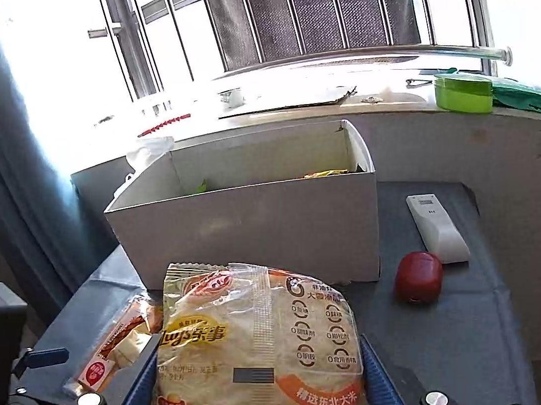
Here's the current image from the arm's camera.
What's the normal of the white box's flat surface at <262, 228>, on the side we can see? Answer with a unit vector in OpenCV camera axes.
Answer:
x=-0.17, y=0.47, z=-0.87
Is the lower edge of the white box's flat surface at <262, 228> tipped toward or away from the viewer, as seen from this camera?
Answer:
Away from the viewer
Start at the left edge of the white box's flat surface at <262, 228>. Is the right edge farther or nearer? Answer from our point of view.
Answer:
Nearer
